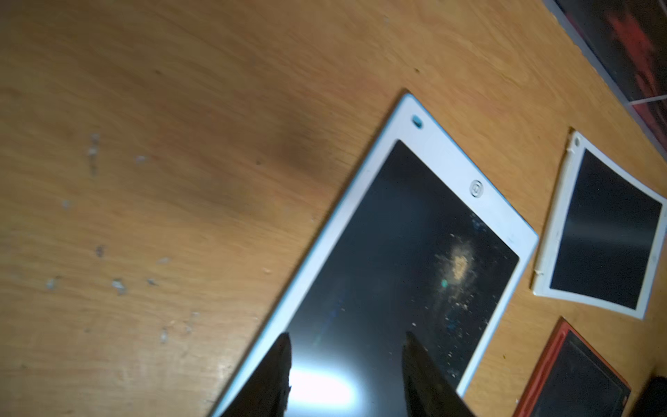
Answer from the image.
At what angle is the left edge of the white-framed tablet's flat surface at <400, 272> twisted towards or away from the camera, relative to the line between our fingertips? Towards by 21°.
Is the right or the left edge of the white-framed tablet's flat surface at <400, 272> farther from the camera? Right.
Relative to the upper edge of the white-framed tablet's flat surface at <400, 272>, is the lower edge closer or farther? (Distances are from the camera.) Farther.
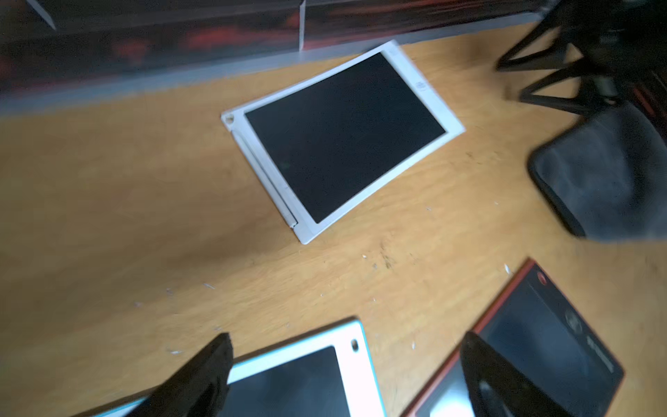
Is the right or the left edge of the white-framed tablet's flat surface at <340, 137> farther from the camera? Right.
